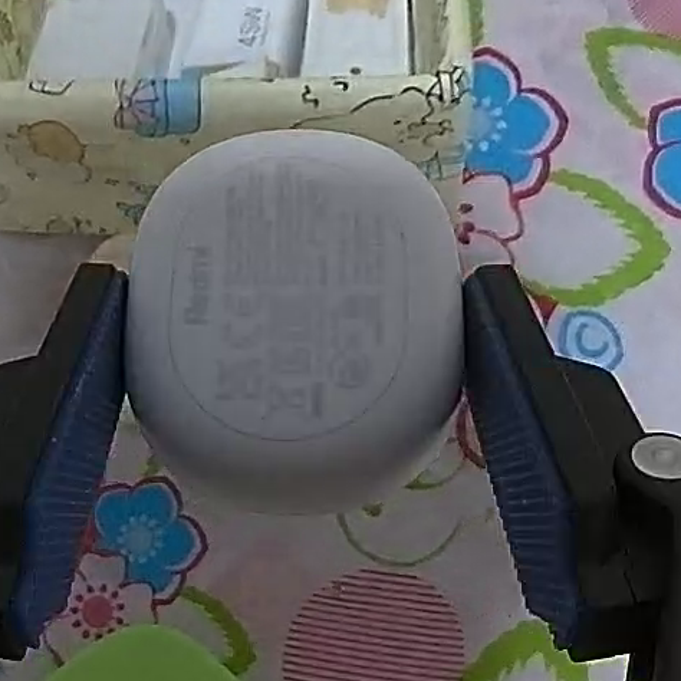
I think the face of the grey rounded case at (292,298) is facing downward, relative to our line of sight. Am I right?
nope

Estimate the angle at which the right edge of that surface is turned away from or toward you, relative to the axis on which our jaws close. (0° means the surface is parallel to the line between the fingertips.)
toward by 4 deg

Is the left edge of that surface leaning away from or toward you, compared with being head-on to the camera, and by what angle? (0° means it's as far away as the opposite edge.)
away by 4 deg

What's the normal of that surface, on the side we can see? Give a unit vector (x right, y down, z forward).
x=-0.02, y=-0.28, z=-0.96

